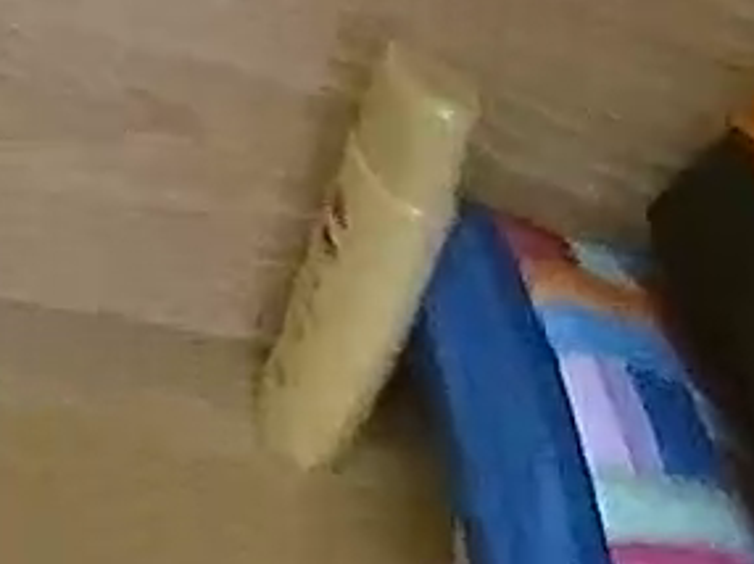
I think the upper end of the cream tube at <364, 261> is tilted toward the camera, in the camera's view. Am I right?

yes

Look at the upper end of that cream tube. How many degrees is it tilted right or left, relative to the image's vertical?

right by 18 degrees

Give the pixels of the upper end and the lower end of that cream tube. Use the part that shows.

<427, 52> and <290, 465>

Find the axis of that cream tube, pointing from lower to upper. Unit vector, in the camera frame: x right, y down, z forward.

x=0.31, y=-0.84, z=-0.44

